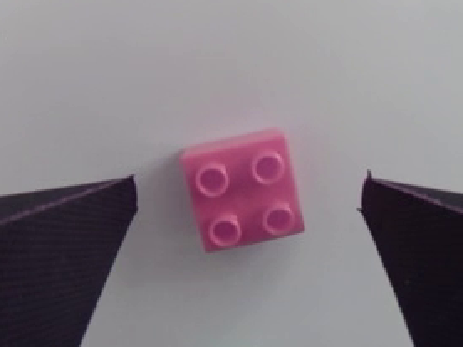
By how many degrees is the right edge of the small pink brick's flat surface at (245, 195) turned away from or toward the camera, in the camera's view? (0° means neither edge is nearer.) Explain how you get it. Normal (right, down, forward): [0.02, 0.20, -0.98]
Result: 3° away from the camera
